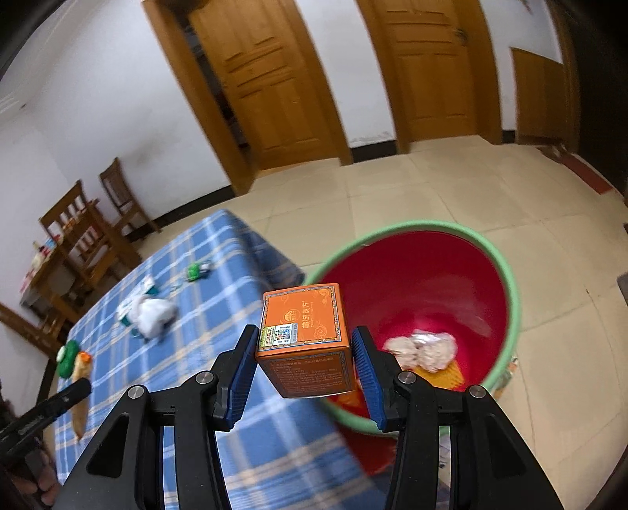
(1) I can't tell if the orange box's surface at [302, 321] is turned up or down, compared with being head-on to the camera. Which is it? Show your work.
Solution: Normal (right, down, forward): x=-0.15, y=-0.70, z=-0.70
Result: Up.
